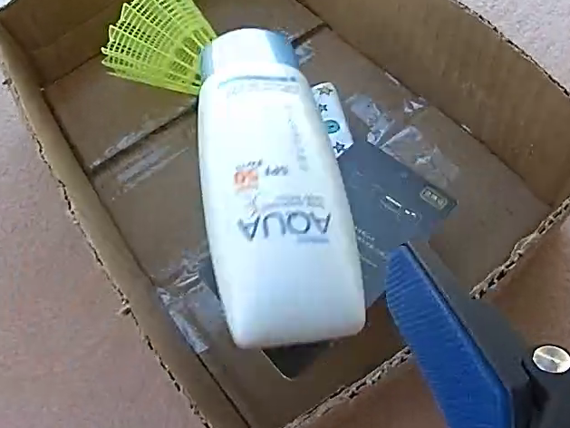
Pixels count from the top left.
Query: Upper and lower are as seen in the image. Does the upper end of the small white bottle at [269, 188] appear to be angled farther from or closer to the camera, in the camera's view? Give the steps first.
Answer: Ends: upper [235, 30]; lower [300, 345]
Axis, lower to upper (right, down, forward): x=-0.18, y=-0.79, z=0.58
Result: farther from the camera
